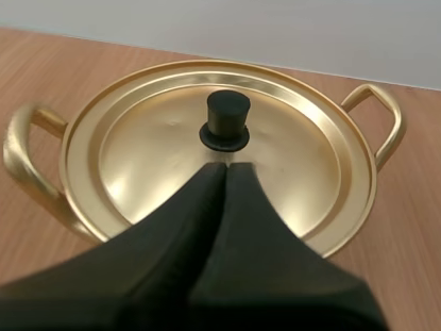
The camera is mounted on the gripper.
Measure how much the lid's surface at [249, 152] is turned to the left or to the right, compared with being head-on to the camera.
To the right by 3°.
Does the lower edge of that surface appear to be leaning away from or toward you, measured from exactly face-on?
Toward me.
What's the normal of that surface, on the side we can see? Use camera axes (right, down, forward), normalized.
(0.00, -0.70, -0.72)
